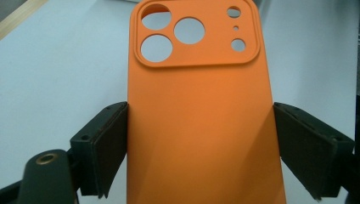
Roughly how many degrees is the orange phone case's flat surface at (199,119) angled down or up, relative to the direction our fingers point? up by 29 deg
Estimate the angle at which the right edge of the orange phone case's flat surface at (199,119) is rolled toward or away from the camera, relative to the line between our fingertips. toward the camera by 1 deg
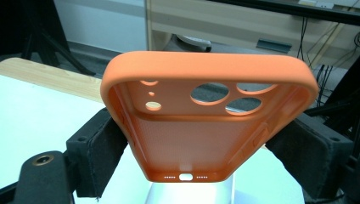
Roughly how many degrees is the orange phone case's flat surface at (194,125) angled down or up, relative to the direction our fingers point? down by 36 deg
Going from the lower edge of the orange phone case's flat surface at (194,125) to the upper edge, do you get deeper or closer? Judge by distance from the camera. closer
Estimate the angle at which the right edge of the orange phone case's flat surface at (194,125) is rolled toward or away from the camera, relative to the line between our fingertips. 0 deg
